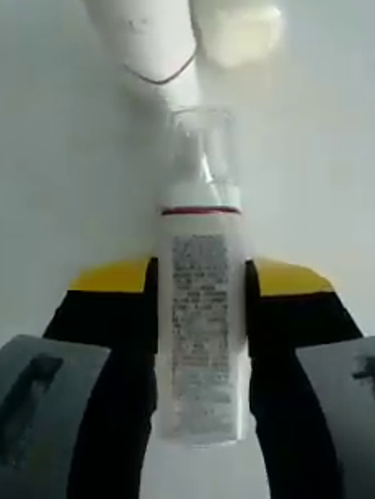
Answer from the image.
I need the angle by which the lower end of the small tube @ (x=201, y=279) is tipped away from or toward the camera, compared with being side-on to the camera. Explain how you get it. Ends: lower (x=204, y=444); upper (x=200, y=110)
Axis, upper to lower (right, down, forward): (-0.01, 0.98, -0.22)
Result: Toward the camera by 10 degrees.
